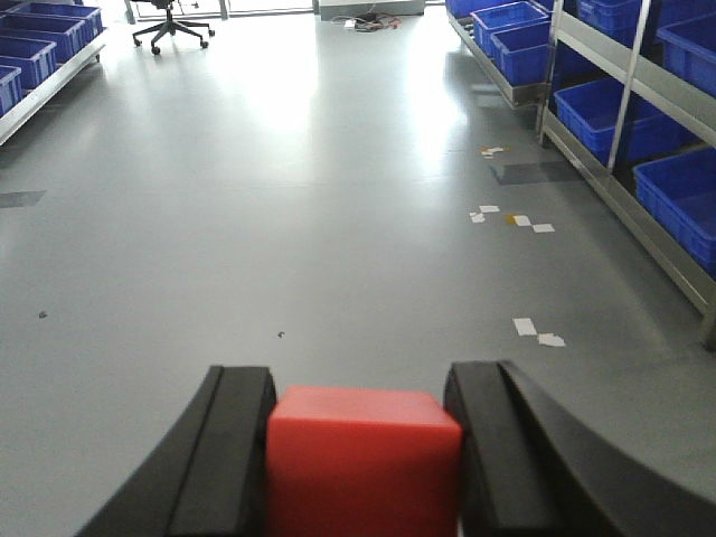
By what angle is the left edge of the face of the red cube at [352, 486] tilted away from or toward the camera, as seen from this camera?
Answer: Toward by 1°
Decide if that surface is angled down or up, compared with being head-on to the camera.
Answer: Down
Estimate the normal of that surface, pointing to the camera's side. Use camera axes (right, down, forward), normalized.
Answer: x=0.03, y=0.17, z=-0.99
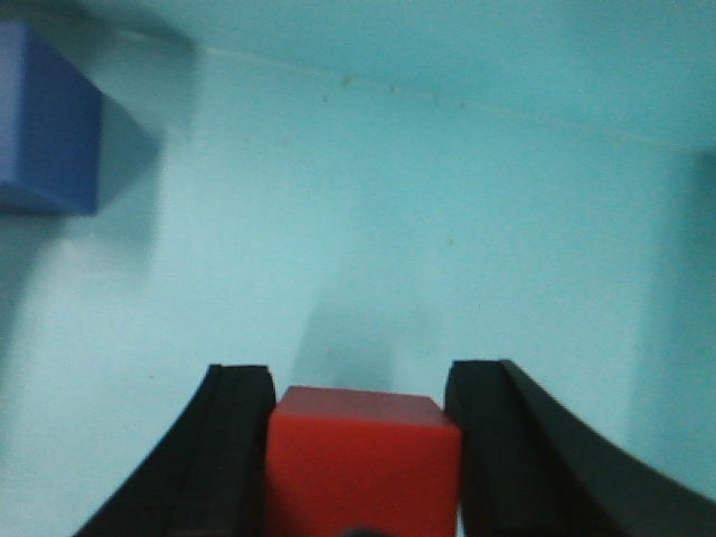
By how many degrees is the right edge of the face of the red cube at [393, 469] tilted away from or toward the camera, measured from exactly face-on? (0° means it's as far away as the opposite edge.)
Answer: Away by 9°
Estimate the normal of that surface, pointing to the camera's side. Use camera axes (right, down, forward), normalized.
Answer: x=0.09, y=0.03, z=-1.00
